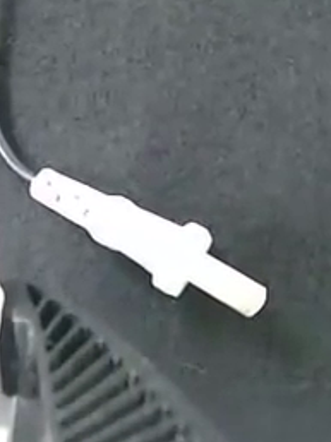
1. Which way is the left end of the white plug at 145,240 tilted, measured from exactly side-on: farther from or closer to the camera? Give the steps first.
Ends: left 33,179; right 263,305
Axis, right to left (right, down, forward): x=-0.84, y=-0.45, z=0.32
Result: farther
